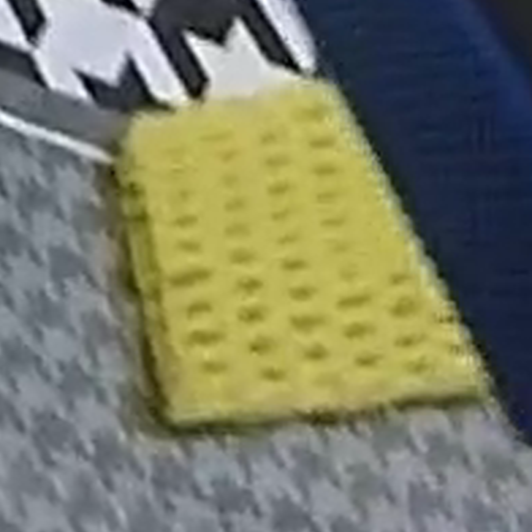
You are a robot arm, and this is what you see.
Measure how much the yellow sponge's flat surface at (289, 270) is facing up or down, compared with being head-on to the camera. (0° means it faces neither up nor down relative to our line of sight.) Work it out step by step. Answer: Normal (right, down, forward): [0.27, -0.39, -0.88]
Result: 24° up
